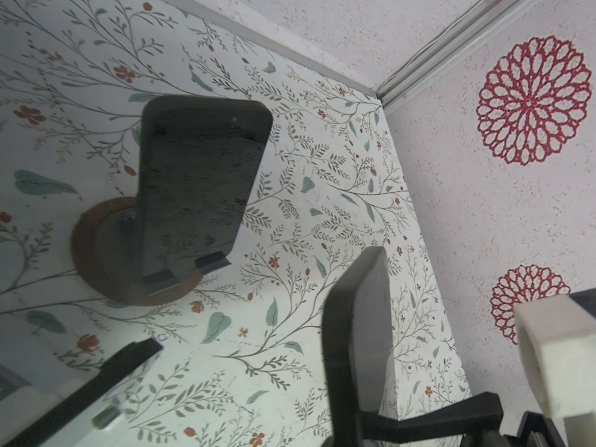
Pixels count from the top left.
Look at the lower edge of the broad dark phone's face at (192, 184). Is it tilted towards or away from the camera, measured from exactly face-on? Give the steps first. Normal (right, down, forward): [0.58, 0.71, -0.40]
Result: Away
